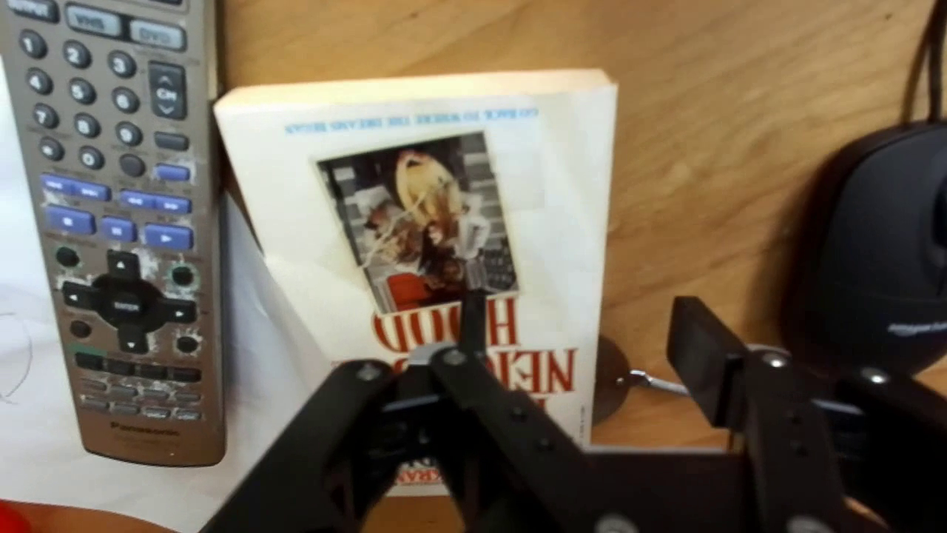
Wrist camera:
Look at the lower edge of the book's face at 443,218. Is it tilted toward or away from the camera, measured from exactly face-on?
away
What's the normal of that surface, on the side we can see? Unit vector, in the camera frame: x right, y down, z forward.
(0.02, 0.57, -0.82)
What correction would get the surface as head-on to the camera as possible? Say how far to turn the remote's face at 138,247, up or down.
turn it 33 deg up
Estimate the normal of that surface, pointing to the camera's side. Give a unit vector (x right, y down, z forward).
(0.03, 0.51, -0.86)
